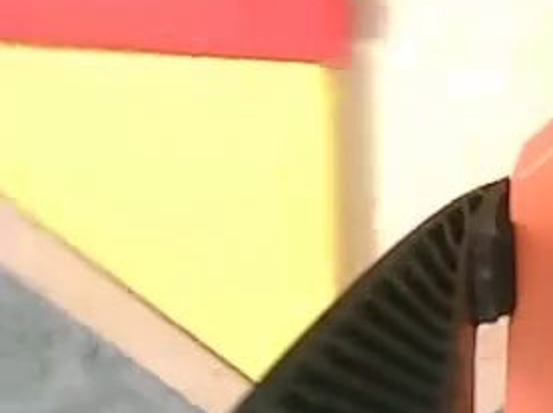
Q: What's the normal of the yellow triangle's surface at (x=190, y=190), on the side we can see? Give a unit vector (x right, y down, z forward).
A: [-0.18, 0.50, -0.85]
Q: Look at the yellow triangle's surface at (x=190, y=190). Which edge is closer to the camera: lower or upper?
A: Upper.
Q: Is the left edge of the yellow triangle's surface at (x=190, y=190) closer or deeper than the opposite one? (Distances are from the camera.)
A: Deeper.
